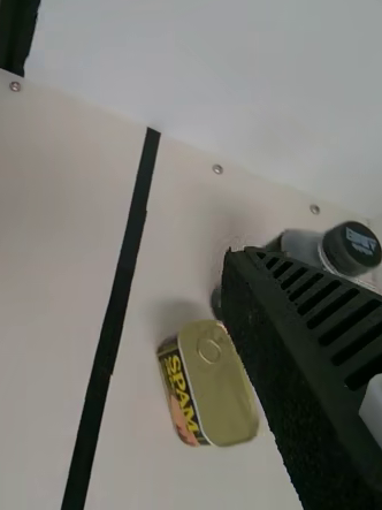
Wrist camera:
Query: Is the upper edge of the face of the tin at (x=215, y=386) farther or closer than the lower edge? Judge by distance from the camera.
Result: farther
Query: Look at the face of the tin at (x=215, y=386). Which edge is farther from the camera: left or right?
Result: the right edge
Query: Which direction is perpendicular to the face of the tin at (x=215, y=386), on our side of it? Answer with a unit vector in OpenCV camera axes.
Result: (0.44, -0.42, -0.79)
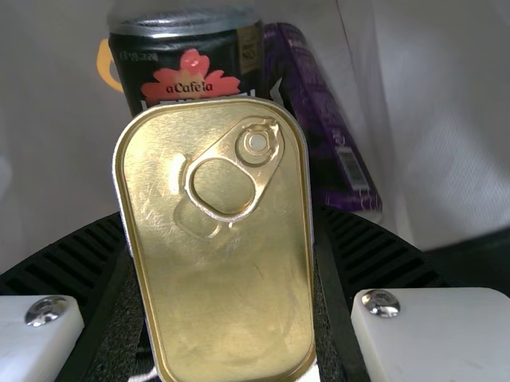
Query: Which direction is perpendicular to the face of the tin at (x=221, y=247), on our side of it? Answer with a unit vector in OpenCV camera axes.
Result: (0.10, 0.14, -0.98)
